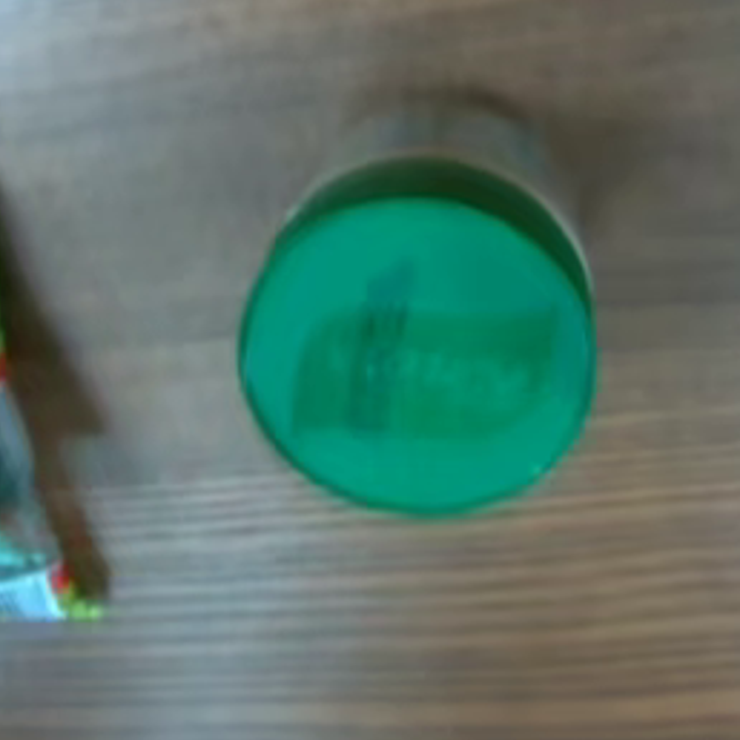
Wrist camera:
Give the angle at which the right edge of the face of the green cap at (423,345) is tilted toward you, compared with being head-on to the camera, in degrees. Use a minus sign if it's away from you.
5
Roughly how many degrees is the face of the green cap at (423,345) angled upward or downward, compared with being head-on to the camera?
down by 26 deg
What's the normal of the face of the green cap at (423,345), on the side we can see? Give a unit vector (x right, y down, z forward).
[-0.14, 0.46, -0.88]
